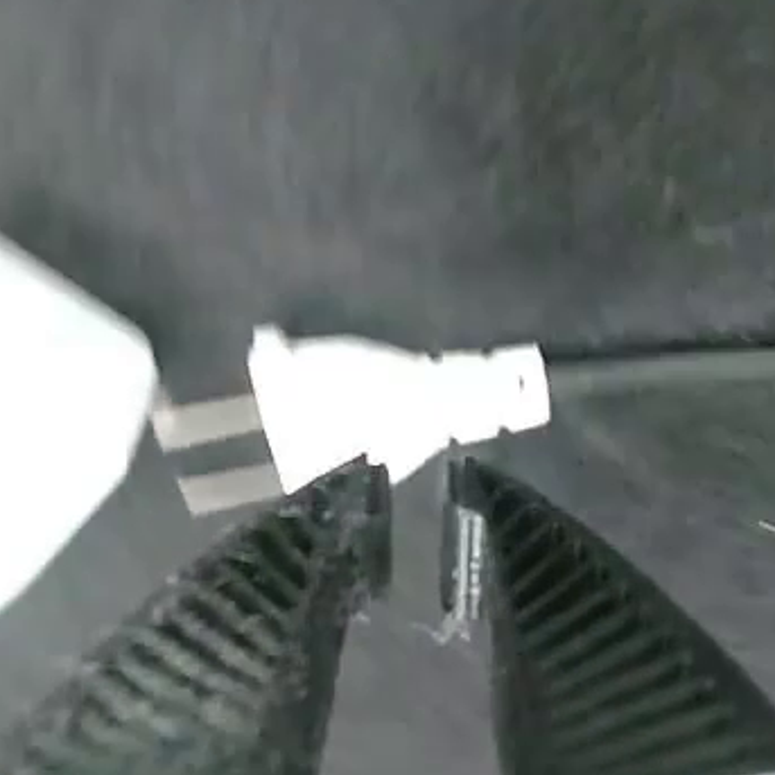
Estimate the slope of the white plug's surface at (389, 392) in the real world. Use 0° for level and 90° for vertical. 4°
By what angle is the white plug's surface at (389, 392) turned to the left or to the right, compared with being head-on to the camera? 3° left
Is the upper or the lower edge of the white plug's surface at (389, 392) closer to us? Upper
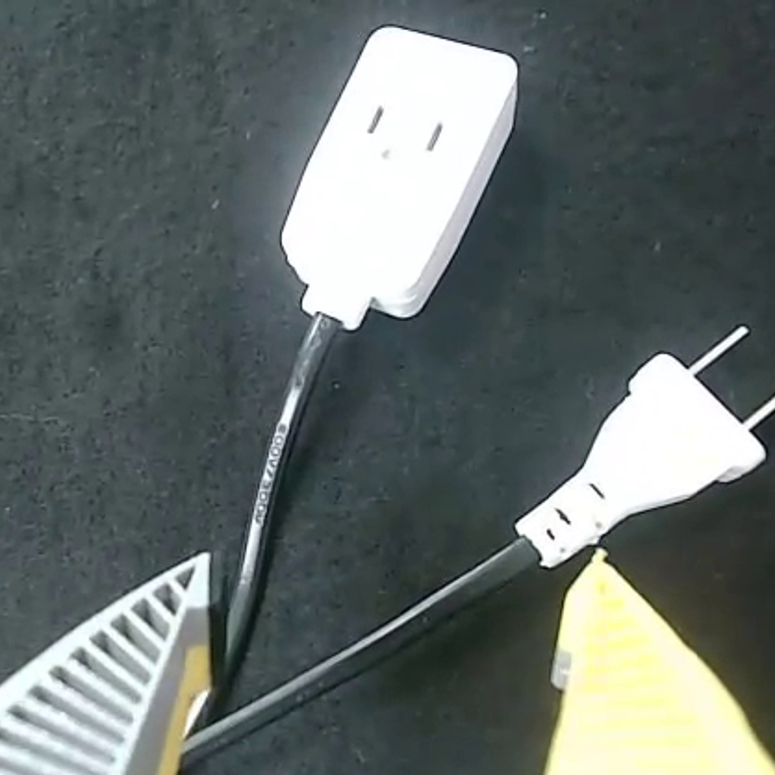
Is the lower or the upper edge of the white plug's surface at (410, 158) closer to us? Lower
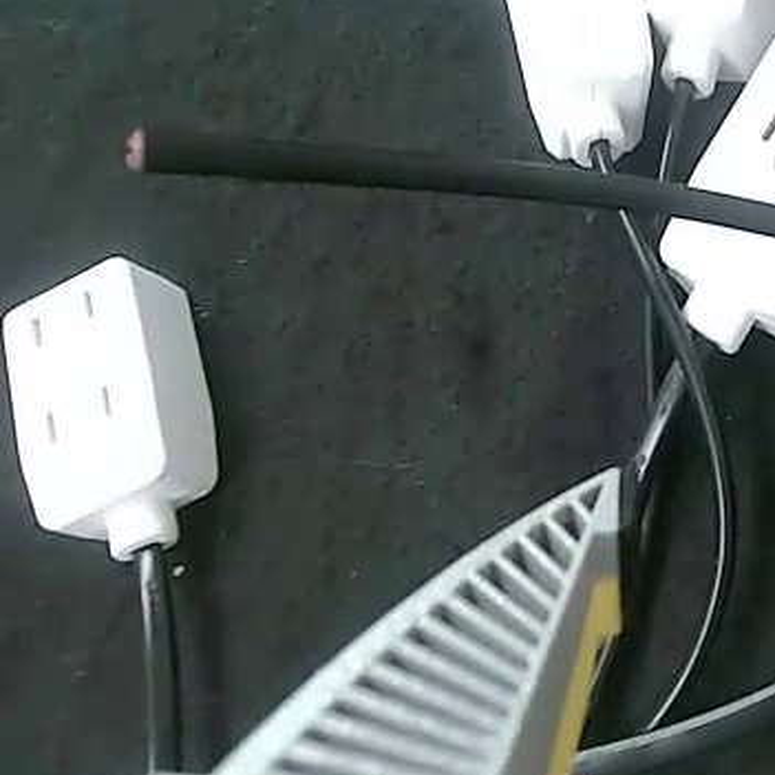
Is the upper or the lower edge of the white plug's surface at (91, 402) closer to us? Lower
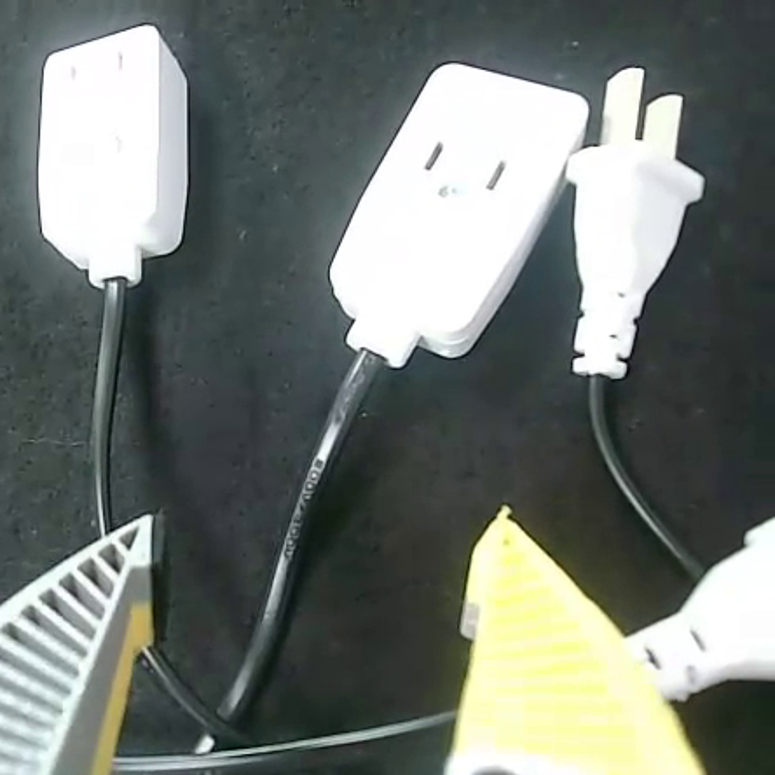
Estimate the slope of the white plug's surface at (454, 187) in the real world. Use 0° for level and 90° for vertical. 2°
